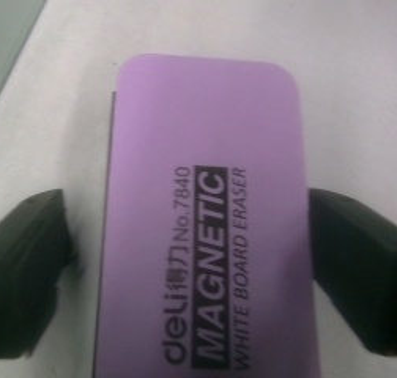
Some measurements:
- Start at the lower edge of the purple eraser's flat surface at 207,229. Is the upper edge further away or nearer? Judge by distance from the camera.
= further away
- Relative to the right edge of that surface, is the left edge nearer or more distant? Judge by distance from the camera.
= nearer
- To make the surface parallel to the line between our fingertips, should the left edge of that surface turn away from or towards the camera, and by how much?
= turn it away from the camera by 5°
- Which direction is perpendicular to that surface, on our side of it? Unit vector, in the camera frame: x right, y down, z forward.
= [0.21, -0.26, -0.94]
